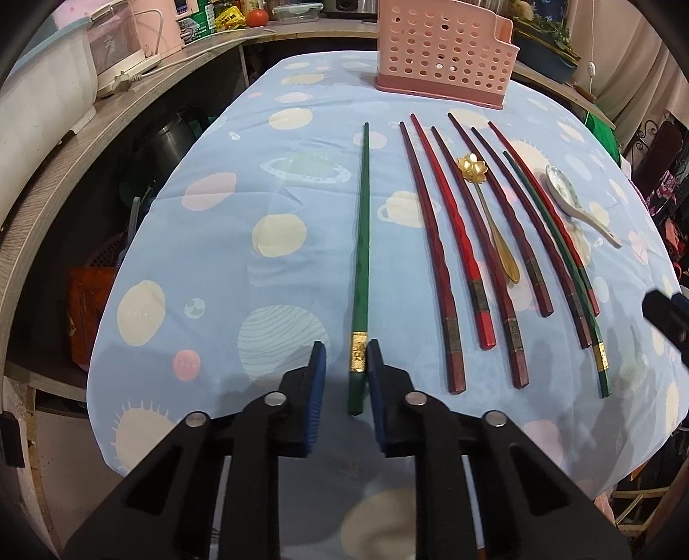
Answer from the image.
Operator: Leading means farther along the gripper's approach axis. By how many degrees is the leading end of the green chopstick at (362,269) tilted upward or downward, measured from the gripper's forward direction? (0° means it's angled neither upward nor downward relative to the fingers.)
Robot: up by 46 degrees
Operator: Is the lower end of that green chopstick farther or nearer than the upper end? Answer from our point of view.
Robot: nearer
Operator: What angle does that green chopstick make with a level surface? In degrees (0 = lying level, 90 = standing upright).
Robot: 1 degree
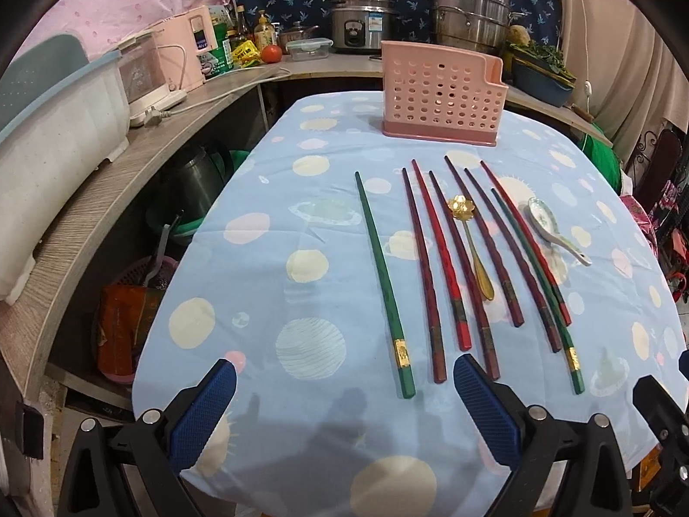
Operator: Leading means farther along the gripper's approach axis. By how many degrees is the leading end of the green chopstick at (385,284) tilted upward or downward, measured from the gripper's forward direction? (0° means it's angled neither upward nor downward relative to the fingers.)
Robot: up by 39 degrees
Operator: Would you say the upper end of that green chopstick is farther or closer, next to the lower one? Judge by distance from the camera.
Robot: farther
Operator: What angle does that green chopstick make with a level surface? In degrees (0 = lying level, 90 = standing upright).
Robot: 1 degree
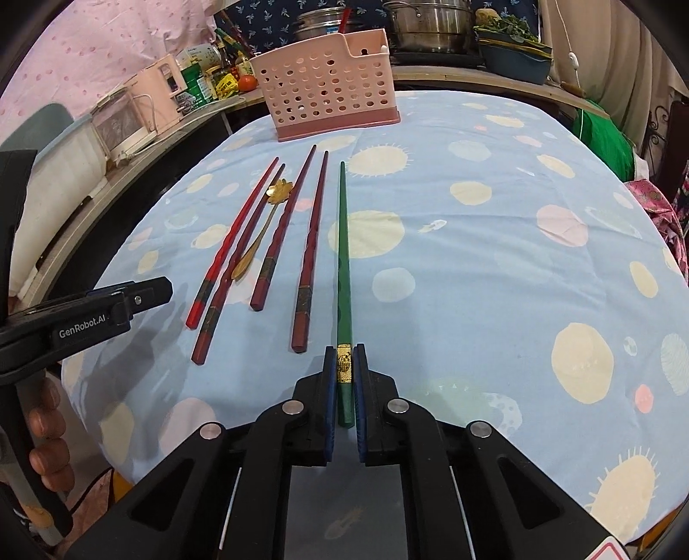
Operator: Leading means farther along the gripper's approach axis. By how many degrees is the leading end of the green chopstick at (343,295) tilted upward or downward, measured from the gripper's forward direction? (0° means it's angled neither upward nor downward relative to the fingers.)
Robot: up by 35 degrees
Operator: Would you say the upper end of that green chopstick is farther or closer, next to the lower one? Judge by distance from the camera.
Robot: farther
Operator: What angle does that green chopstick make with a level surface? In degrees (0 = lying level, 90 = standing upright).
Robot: 3 degrees
